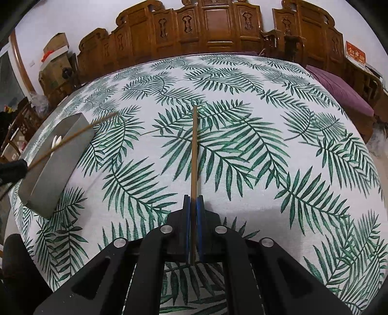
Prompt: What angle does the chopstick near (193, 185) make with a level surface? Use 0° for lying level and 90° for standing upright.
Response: 2°.

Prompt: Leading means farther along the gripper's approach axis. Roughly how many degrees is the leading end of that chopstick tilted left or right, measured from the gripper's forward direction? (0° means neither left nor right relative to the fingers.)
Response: 1° right.

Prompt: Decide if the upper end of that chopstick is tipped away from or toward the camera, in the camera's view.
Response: Away.

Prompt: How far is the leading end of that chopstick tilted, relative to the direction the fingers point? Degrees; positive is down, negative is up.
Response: -37

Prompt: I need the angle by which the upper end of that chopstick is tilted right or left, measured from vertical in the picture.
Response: 1° right.

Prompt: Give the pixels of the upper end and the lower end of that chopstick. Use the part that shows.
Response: (195, 105) and (192, 265)

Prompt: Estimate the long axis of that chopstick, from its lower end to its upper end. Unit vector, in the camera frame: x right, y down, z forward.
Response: [0.01, -0.76, 0.65]

